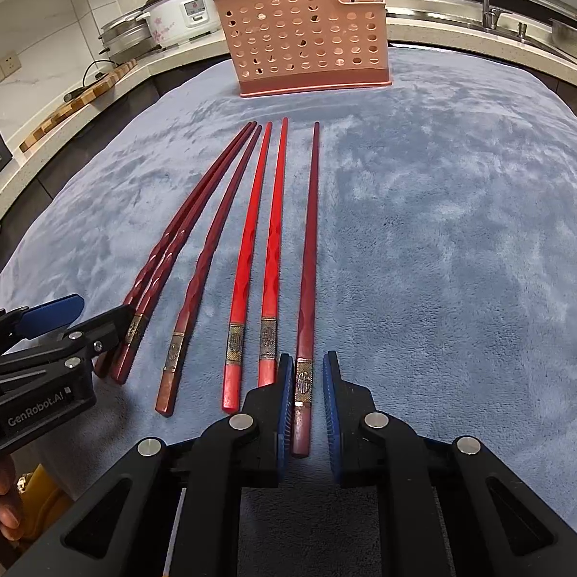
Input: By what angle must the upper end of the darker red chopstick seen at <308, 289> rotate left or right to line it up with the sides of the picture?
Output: turn it 3 degrees left
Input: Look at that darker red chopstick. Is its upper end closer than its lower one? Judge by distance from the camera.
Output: no
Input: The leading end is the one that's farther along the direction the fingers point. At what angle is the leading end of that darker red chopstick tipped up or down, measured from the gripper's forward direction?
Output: 42 degrees up
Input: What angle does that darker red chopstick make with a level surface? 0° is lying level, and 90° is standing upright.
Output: 1 degree
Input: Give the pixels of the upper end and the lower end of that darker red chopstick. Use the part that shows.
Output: <316, 121> and <299, 457>
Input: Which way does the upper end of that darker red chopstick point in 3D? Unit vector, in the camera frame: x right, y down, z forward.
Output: [0.08, -0.84, 0.54]
